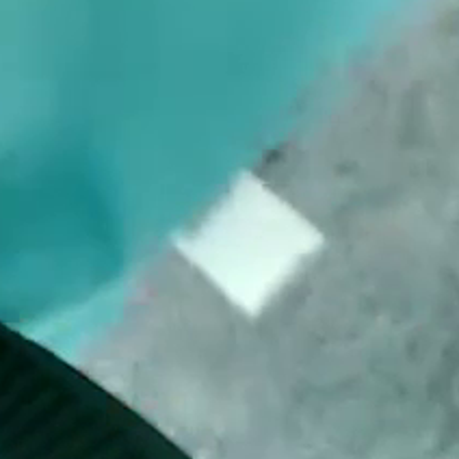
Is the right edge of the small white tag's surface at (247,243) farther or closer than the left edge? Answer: farther
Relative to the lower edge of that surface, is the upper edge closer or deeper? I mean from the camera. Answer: closer
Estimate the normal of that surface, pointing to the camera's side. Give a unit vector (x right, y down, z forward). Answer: x=0.41, y=0.64, z=-0.65
